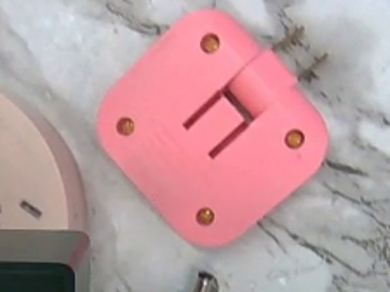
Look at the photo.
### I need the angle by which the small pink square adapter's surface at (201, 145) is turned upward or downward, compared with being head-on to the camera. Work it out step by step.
Normal (right, down, forward): [-0.09, -0.02, -1.00]
Result: Upward by 1°

